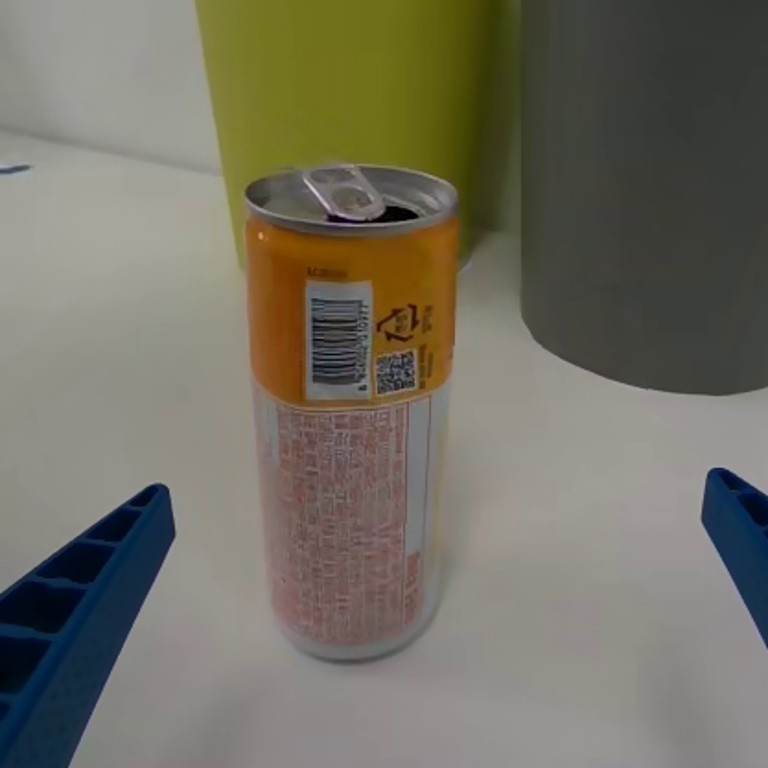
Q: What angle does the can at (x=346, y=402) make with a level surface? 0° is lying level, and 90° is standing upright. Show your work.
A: Ends: upper (x=350, y=165); lower (x=343, y=659)
Axis, lower to upper (right, down, forward): x=0.03, y=-0.85, z=-0.53
Up: x=0.01, y=-0.86, z=-0.51
Result: 89°
